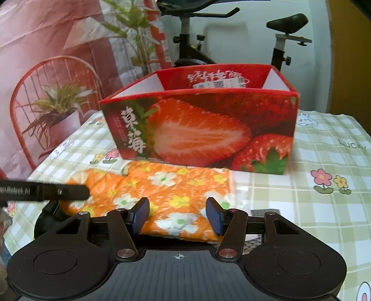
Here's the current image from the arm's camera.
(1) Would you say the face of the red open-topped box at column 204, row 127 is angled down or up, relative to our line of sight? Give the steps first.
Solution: Normal (right, down, forward): (-0.32, 0.59, -0.74)
Result: Down.
